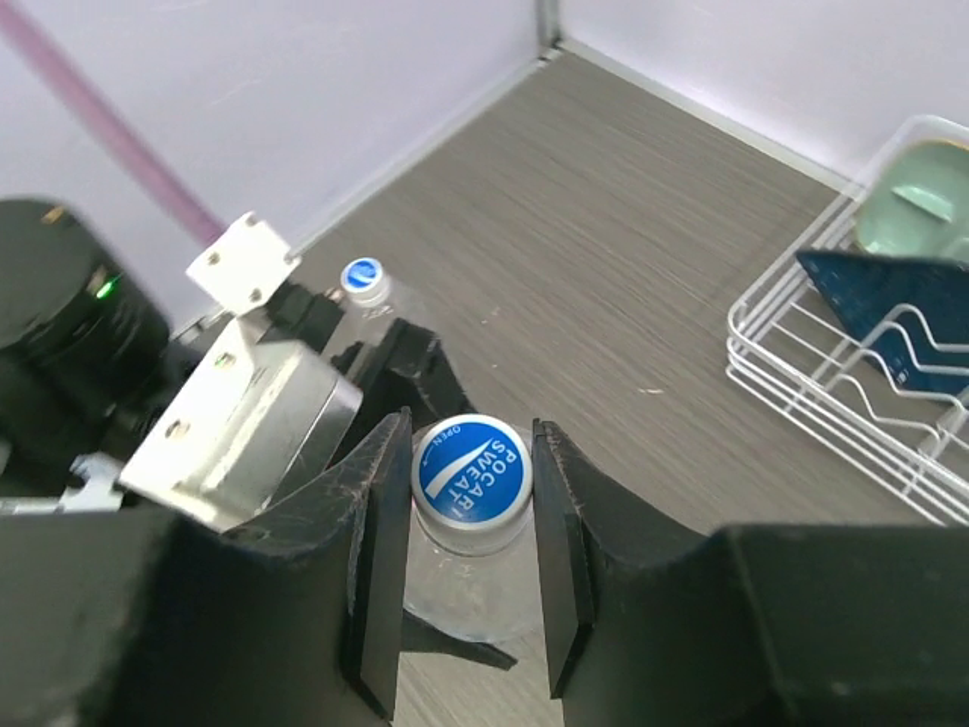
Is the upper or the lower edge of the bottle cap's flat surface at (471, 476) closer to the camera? The lower edge
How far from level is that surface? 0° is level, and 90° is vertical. 10 degrees
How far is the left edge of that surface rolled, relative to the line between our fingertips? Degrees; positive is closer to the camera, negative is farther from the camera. -1
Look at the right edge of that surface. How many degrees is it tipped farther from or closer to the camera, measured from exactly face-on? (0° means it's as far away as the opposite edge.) Closer to the camera by 2 degrees
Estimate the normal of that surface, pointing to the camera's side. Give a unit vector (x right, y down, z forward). x=-0.01, y=-0.39, z=-0.92
